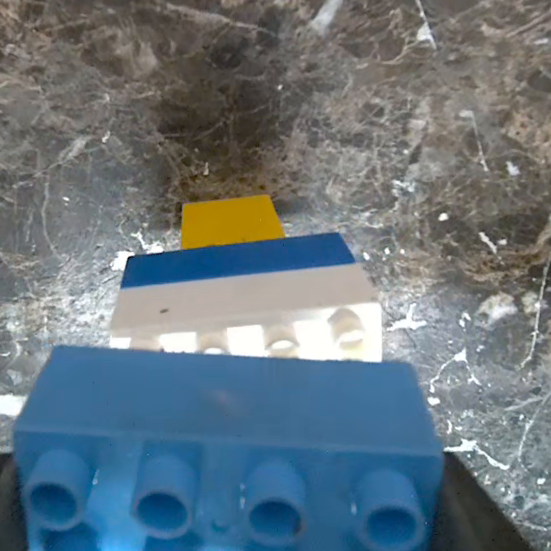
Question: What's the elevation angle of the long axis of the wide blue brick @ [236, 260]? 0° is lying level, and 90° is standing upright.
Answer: 1 deg

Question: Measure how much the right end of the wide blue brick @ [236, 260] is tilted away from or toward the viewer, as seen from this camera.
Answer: 1 deg away from the viewer

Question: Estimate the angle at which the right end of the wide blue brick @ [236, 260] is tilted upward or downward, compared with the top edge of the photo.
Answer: 7 deg upward

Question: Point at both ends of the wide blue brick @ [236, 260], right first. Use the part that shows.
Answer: [352, 245] and [120, 274]

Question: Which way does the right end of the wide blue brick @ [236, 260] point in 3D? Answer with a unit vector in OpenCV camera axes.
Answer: (0.99, -0.12, 0.08)

